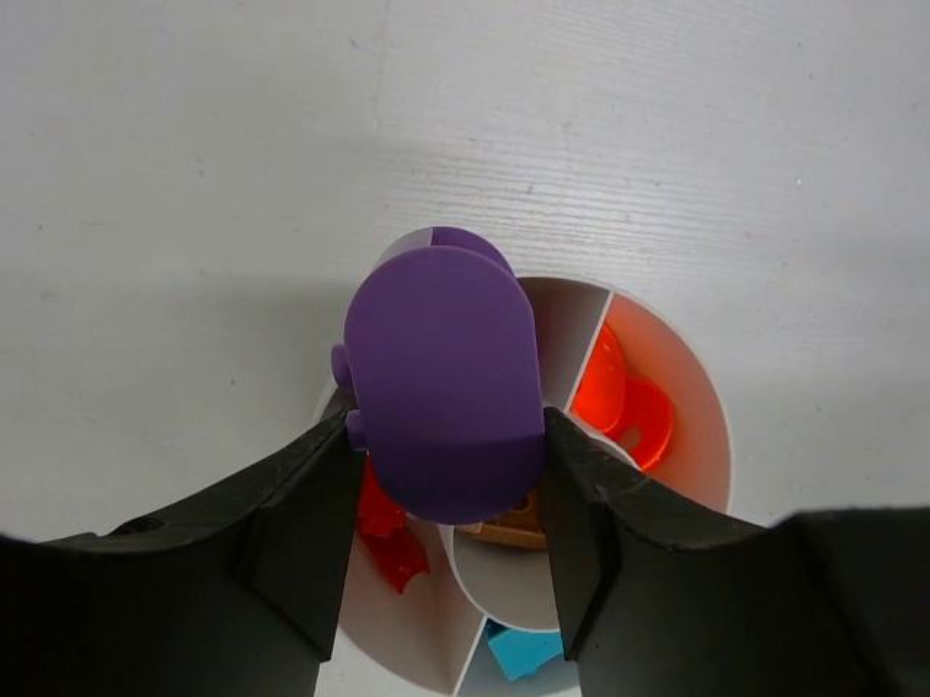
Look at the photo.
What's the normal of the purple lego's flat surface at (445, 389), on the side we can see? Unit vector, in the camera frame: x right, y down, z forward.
[0.01, 0.24, -0.97]

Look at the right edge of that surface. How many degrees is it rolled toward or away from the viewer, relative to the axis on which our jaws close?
1 deg away

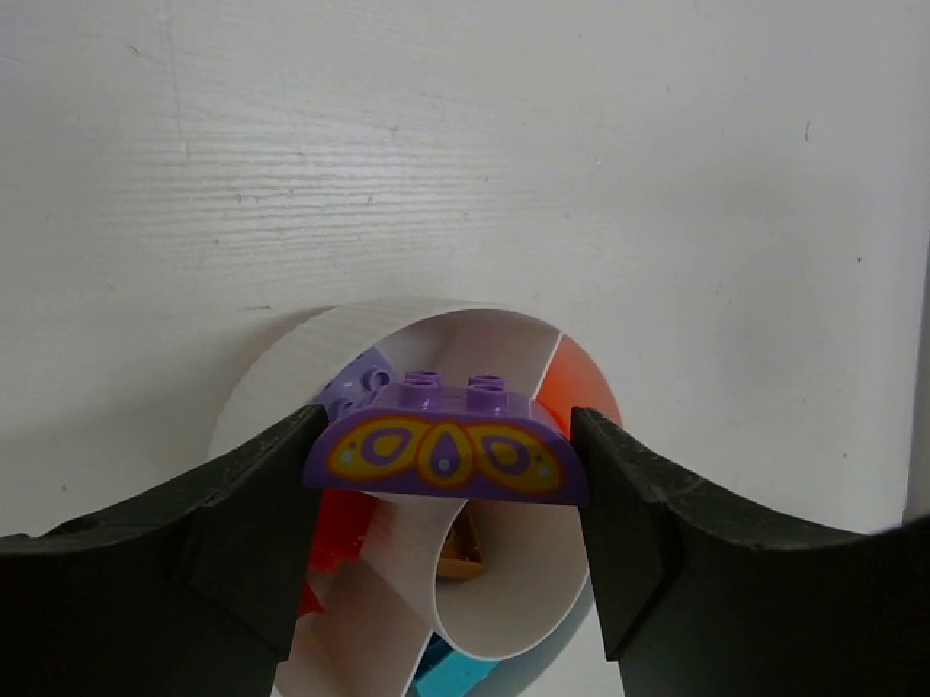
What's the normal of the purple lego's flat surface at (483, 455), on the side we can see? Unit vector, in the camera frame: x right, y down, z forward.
[0.00, -0.09, -1.00]

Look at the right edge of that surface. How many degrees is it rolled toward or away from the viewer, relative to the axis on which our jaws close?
1 deg away

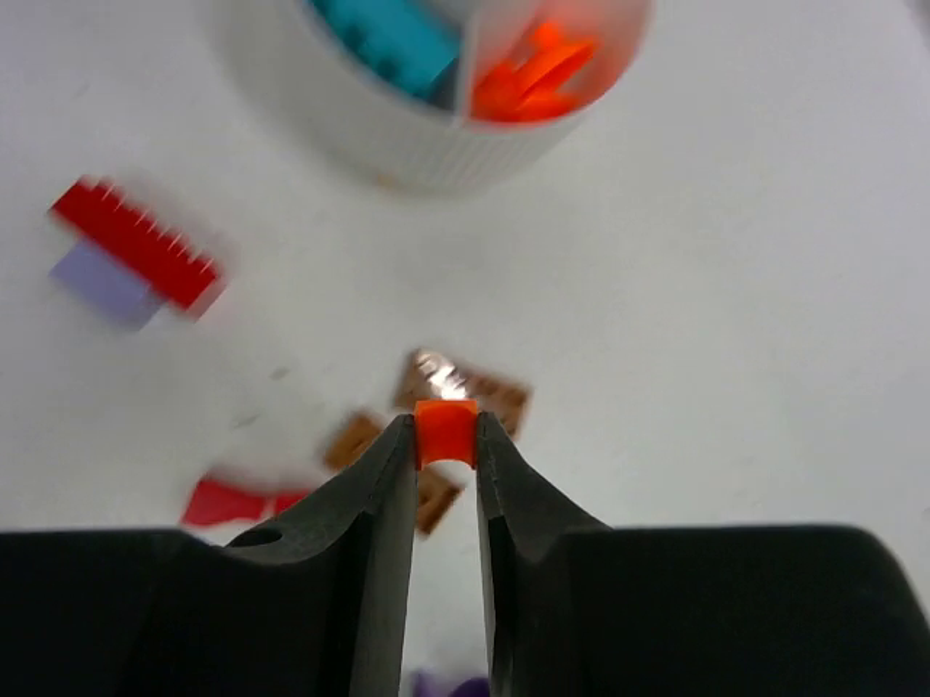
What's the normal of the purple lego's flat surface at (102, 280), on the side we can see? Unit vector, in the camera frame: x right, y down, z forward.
[0.26, -0.06, -0.96]

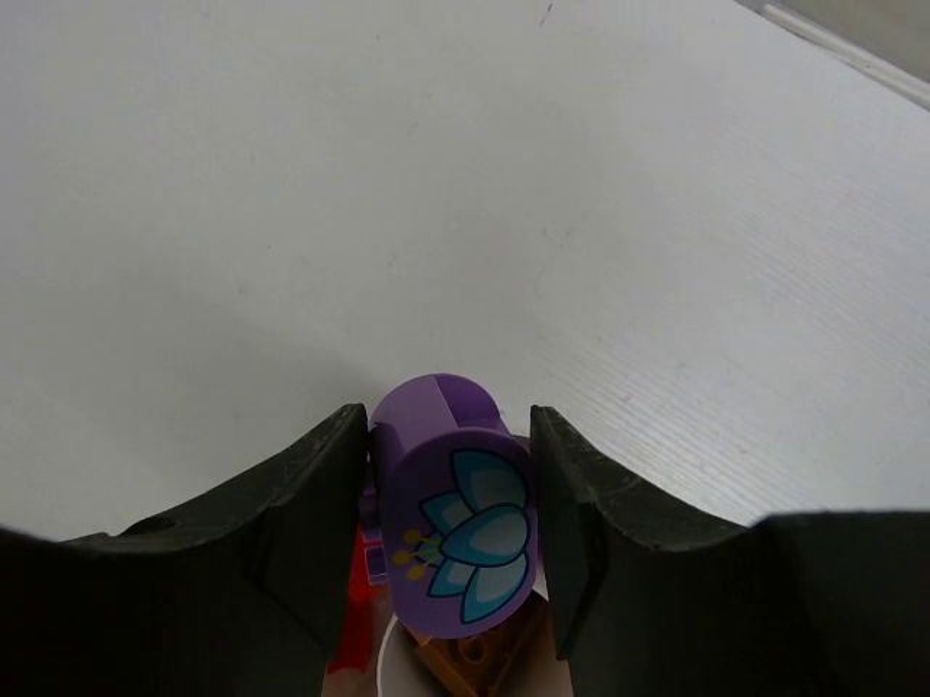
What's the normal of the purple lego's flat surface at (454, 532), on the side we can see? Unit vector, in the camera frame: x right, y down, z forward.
[0.19, 0.27, -0.94]

